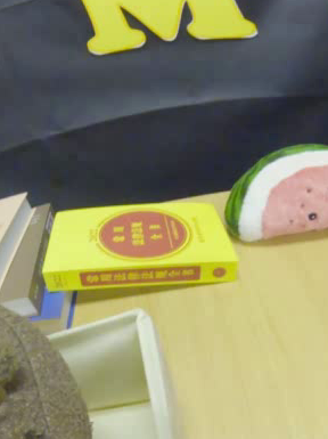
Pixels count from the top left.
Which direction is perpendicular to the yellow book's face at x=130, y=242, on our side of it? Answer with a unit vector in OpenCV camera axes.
(0.01, -0.85, -0.53)
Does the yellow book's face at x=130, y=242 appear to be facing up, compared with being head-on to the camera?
yes
